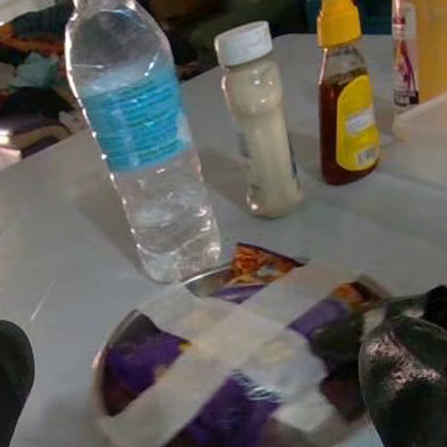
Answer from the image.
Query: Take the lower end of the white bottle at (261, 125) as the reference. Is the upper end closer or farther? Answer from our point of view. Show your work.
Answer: Ends: upper (239, 26); lower (280, 216)
Axis, lower to upper (right, down, forward): [-0.25, -0.91, -0.33]
Result: closer
